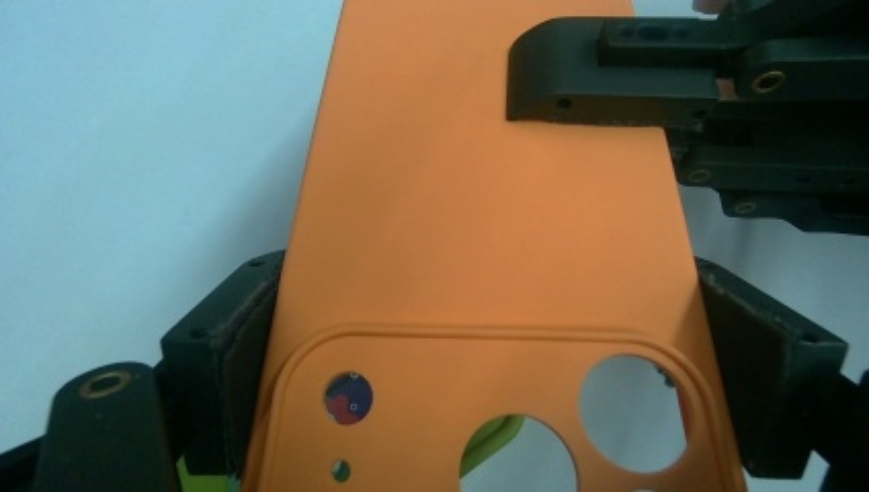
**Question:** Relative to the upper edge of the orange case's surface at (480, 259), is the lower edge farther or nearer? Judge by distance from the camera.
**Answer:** Nearer

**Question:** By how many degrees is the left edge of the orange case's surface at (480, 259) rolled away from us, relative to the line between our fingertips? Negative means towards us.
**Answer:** 1

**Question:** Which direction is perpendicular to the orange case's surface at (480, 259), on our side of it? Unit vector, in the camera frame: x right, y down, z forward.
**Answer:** [-0.02, -0.38, -0.92]

